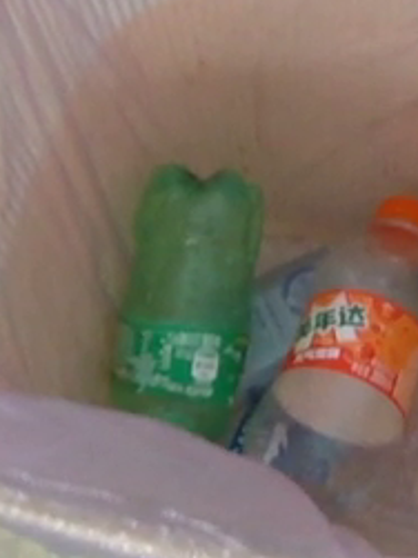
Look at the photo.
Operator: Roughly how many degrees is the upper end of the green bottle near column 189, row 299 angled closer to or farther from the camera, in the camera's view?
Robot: farther from the camera by 15°
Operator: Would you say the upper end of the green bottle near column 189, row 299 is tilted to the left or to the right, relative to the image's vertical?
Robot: to the right
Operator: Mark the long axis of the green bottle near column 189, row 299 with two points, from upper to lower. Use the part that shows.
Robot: column 213, row 167 and column 166, row 433
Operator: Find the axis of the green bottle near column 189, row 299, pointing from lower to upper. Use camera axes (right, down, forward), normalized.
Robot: [0.16, -0.95, 0.27]
